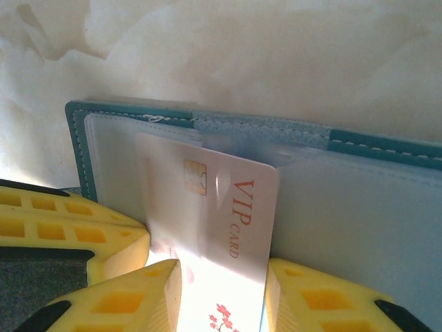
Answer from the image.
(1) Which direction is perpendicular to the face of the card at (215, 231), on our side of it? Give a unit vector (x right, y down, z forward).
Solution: [-0.48, 0.32, -0.82]
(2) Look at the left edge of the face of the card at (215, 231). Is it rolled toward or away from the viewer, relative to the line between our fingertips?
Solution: away from the viewer
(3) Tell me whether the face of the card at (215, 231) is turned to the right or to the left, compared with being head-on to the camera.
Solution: to the left
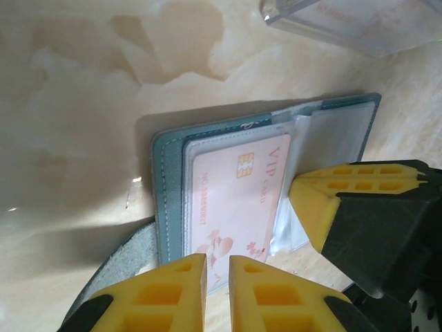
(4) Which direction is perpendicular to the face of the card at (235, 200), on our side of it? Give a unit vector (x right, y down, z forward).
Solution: [0.59, 0.41, -0.70]
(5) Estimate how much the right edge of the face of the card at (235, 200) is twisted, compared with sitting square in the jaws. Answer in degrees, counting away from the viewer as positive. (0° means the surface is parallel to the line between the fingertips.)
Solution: 36
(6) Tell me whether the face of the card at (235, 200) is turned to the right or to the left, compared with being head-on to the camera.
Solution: to the right
